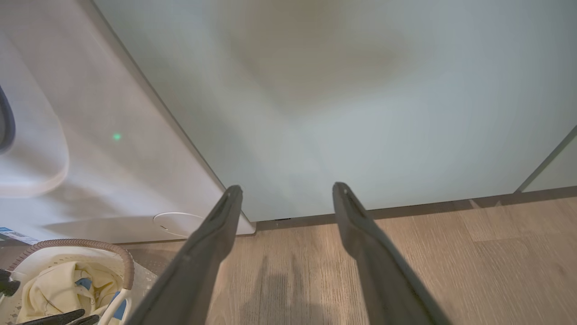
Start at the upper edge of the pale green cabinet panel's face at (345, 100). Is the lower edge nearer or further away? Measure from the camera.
Further away
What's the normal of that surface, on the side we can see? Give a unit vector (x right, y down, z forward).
(0.03, 0.76, -0.65)
